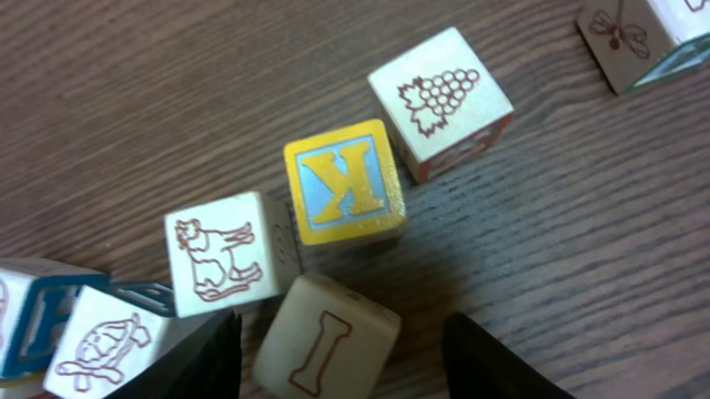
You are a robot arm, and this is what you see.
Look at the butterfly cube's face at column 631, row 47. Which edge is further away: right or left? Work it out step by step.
Normal (right, down, forward): x=-0.94, y=0.34, z=0.08
Result: the left edge

